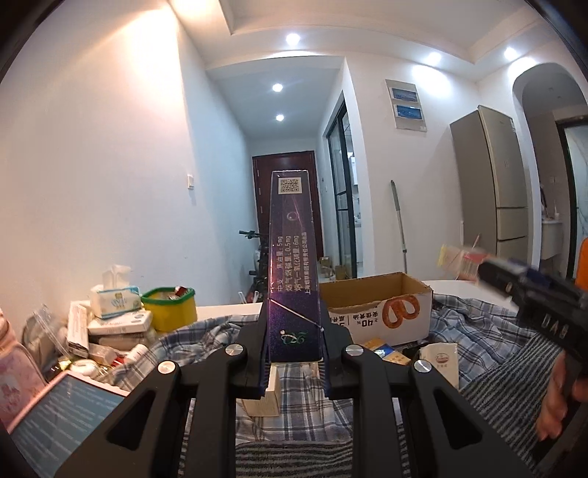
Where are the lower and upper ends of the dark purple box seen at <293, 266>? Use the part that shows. <293, 362> and <293, 170>
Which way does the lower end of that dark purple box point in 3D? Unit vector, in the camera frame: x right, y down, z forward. [0.00, 0.89, -0.45]
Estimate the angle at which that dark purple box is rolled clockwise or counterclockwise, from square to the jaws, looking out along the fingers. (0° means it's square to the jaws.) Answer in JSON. {"direction": "none", "degrees": 0}
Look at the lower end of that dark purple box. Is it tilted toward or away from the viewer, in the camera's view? Toward.
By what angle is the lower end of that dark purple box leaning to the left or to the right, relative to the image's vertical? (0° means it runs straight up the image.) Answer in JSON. {"direction": "none", "degrees": 0}
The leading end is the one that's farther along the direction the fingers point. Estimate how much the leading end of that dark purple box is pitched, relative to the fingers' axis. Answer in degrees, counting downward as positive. -50
